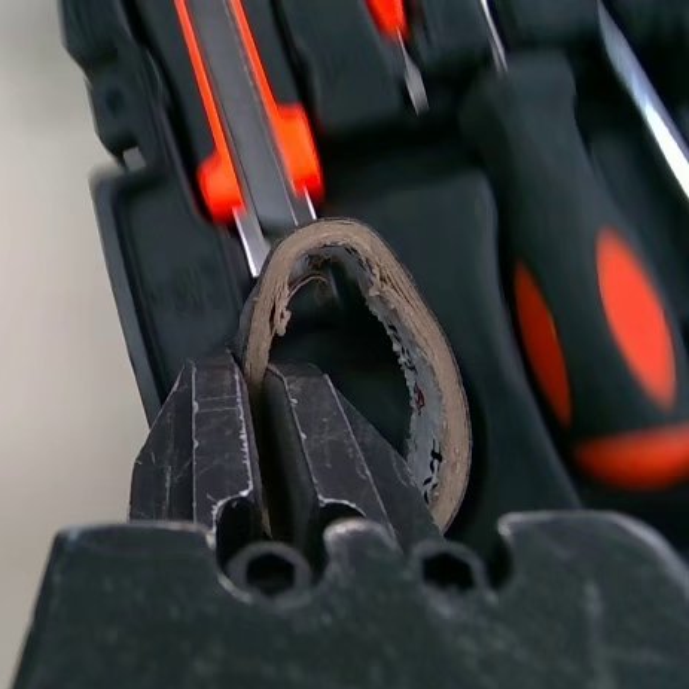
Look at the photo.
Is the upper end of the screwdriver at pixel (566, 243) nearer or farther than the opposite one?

farther

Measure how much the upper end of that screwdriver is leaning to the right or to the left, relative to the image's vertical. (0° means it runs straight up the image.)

left by 20 degrees

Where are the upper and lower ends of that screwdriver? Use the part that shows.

(478, 2) and (655, 489)

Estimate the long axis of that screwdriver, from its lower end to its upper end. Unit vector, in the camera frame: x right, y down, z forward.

x=-0.22, y=-0.95, z=0.23

